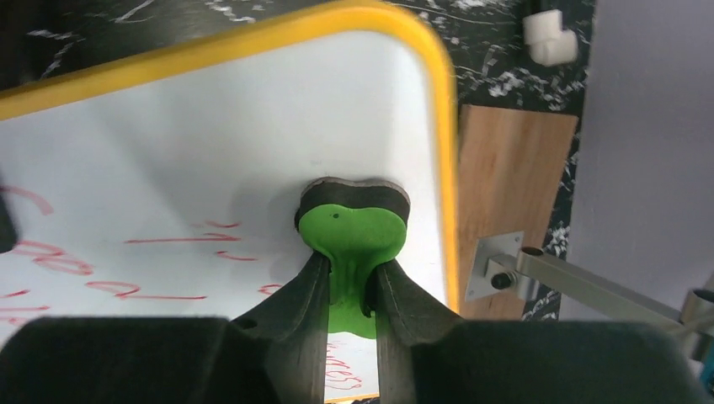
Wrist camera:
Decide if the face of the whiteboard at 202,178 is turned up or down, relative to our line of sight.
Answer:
down
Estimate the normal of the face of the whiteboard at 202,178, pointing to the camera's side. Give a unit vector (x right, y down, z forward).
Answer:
[0.06, 0.75, -0.66]
